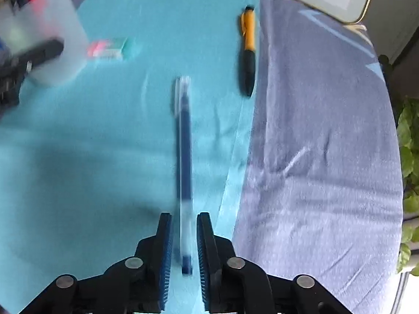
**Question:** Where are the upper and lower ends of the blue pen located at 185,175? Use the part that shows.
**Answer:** 182,76 and 188,275

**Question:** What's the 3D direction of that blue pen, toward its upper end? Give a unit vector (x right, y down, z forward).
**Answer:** [-0.07, -0.93, 0.36]

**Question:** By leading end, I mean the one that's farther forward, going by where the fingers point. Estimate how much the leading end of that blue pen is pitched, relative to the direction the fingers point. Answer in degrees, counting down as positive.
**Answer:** -55

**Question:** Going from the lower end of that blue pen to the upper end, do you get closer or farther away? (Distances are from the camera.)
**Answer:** farther away

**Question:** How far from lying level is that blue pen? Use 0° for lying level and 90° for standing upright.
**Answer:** 0°

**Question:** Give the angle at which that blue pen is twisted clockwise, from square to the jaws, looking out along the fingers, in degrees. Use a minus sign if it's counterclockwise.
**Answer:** -2

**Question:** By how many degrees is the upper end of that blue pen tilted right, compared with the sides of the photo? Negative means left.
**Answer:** -2

